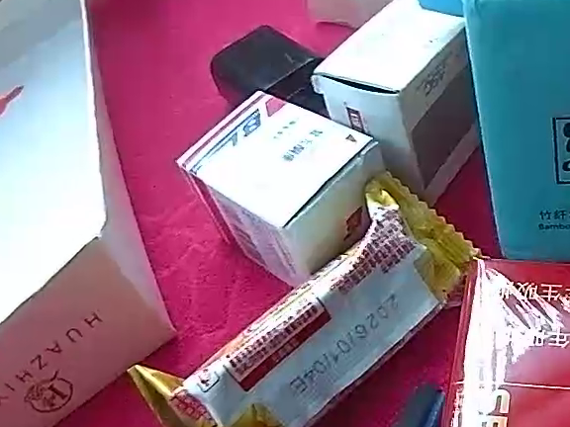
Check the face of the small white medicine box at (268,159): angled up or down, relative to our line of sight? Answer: Up.
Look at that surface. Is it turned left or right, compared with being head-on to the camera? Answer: Left.
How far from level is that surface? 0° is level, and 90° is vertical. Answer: 2°.
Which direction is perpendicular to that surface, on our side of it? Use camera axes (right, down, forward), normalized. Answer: (-0.34, -0.65, -0.68)
